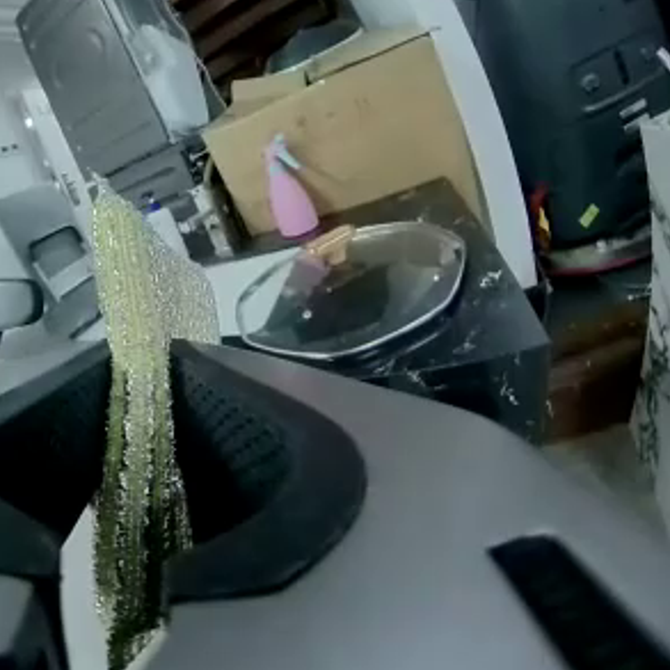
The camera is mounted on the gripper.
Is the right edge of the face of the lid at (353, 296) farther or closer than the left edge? Closer
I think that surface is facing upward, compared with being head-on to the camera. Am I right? Yes
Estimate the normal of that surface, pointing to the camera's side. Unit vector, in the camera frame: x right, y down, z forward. x=-0.27, y=-0.78, z=-0.56
